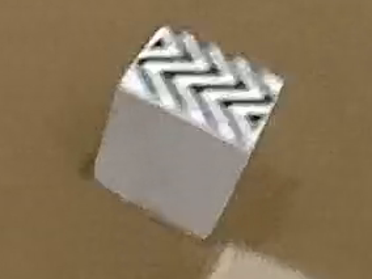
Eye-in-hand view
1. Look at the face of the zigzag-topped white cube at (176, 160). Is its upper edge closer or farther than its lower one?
closer
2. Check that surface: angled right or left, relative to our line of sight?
left
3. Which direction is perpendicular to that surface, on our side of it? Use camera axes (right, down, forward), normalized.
[-0.29, 0.56, -0.77]
